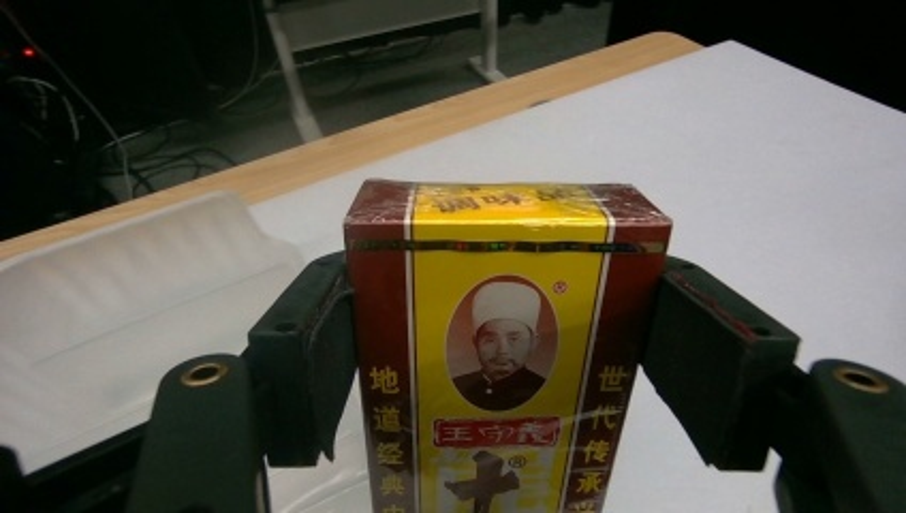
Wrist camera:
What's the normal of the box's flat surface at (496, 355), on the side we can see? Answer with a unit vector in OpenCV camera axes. [0.02, 0.41, -0.91]
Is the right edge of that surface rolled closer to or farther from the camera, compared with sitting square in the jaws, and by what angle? Farther from the camera by 1 degree.
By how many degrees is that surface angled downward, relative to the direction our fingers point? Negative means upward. 7
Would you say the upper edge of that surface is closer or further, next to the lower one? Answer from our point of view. Closer.
